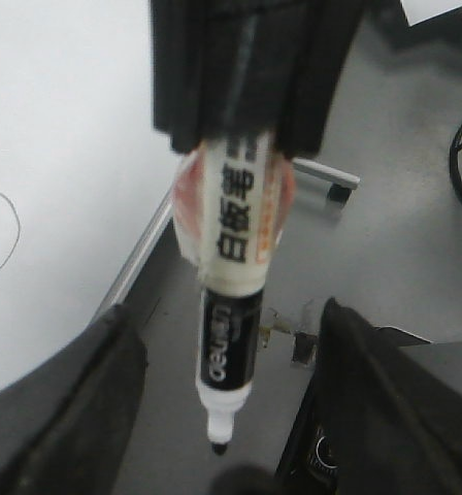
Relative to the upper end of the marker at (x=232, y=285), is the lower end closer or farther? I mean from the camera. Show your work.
Ends: lower (x=215, y=454); upper (x=246, y=130)
Axis, upper to lower (right, down, forward): (-0.07, 0.78, 0.63)
Result: Farther.

